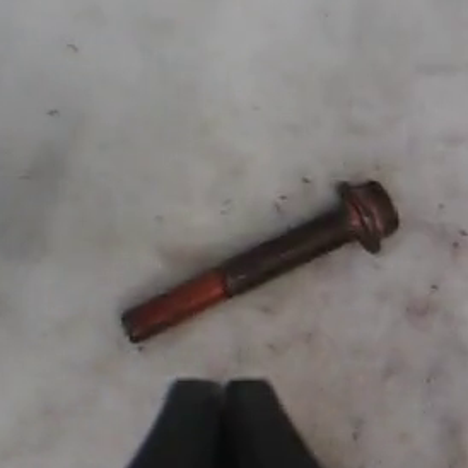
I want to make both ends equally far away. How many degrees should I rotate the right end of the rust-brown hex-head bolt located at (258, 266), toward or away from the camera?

Turn it 3 deg away from the camera

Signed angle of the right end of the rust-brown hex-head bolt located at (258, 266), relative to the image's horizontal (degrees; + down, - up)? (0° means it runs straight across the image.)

-26

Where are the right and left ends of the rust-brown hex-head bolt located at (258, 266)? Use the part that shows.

(391, 201) and (125, 330)

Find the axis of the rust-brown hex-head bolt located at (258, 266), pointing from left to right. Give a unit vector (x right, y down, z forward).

[0.90, -0.44, -0.06]

